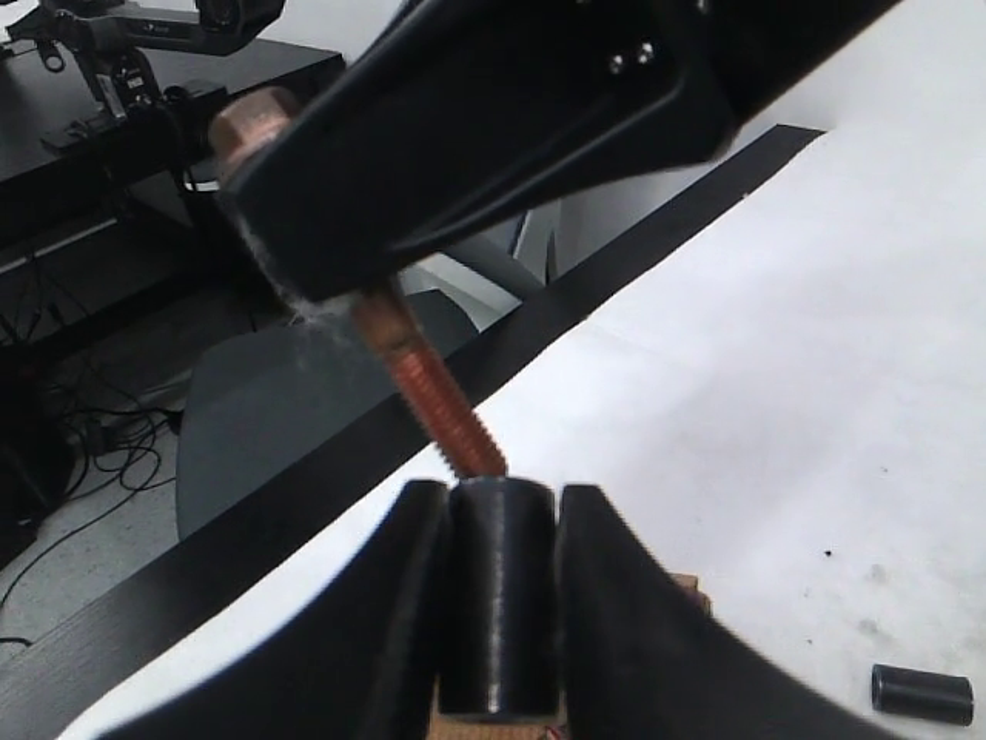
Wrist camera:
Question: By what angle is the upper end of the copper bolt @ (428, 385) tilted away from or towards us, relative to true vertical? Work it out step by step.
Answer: Ends: upper (367, 287); lower (488, 484)
Axis, lower to upper (right, down, forward): (-0.50, -0.84, -0.22)
Up: (-0.15, -0.77, -0.62)
Result: away from us by 27°

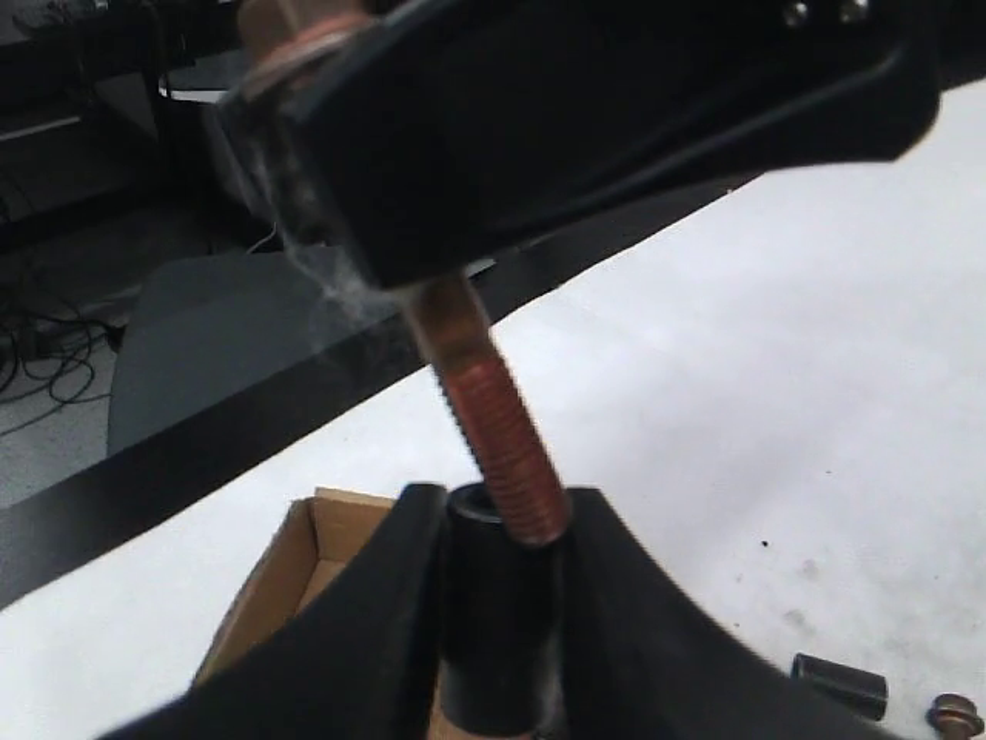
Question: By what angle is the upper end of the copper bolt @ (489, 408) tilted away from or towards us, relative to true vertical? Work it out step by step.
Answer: Ends: upper (433, 278); lower (547, 543)
Axis, lower to upper (right, down, forward): (-0.36, -0.85, -0.38)
Up: (0.00, -0.75, -0.66)
Result: away from us by 17°

